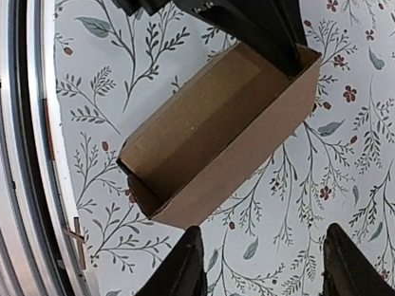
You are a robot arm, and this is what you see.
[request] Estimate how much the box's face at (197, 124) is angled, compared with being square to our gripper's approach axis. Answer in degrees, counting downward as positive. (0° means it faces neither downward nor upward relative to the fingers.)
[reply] -34
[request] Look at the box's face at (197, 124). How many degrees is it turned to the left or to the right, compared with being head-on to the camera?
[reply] right by 6 degrees
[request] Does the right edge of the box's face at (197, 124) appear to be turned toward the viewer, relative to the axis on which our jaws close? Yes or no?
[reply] no
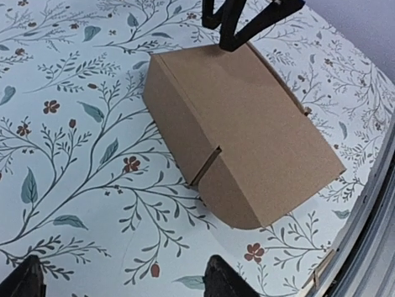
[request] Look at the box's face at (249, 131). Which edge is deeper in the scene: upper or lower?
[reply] upper
